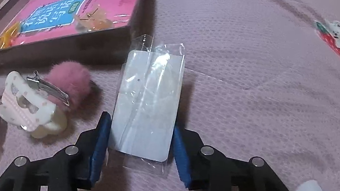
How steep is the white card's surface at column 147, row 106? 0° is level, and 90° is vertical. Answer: 15°
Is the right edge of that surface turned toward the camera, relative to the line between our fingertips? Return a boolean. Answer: true
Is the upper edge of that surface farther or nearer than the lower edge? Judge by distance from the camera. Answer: farther
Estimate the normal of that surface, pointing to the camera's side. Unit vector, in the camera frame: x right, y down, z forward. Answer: x=-0.01, y=-0.26, z=-0.96
